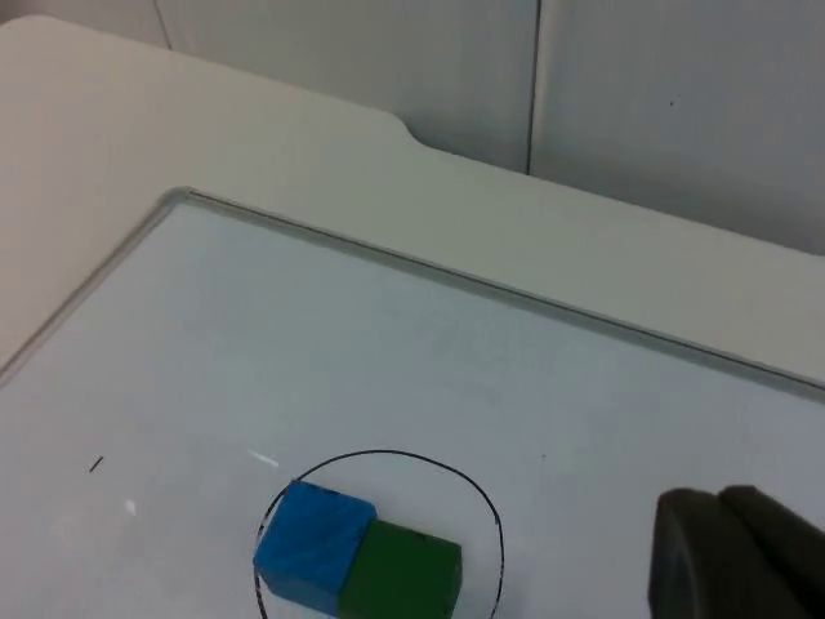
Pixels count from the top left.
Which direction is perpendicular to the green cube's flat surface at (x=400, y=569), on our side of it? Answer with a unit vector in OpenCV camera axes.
x=-0.07, y=-0.63, z=-0.77

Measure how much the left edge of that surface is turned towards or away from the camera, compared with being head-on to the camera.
5 degrees away from the camera

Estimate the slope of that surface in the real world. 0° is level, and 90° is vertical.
1 degree

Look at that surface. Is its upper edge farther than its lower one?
yes

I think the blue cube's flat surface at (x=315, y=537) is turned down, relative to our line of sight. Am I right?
no

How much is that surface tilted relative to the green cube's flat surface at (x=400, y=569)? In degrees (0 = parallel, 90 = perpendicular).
0 degrees

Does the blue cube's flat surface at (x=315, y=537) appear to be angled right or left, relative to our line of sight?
left

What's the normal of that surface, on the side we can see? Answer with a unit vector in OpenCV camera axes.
x=-0.08, y=-0.64, z=-0.77

